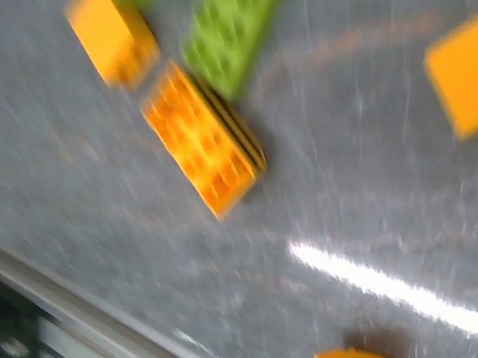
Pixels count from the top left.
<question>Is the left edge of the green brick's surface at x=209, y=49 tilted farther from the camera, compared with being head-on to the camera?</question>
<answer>yes</answer>
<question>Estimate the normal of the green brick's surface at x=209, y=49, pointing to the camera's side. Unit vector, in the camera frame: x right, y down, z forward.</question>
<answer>(-0.62, 0.11, -0.77)</answer>
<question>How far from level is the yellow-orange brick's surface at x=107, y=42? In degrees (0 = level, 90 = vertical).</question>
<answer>0 degrees</answer>
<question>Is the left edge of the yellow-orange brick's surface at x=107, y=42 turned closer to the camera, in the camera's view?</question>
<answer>no</answer>
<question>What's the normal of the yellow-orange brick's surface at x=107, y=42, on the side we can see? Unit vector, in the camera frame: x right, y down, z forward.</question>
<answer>(-0.65, 0.07, -0.76)</answer>
